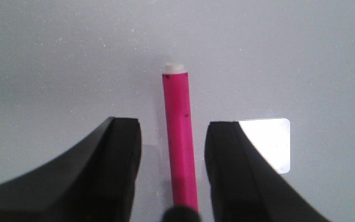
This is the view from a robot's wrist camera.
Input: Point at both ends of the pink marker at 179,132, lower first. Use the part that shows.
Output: 186,211 and 174,63
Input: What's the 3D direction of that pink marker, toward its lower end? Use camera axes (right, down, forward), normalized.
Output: x=0.08, y=0.97, z=0.23
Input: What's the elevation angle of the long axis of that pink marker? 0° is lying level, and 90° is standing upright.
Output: 2°
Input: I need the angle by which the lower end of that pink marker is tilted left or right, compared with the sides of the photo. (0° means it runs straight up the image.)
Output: Right by 5°
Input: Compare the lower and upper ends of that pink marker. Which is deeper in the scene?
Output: Lower
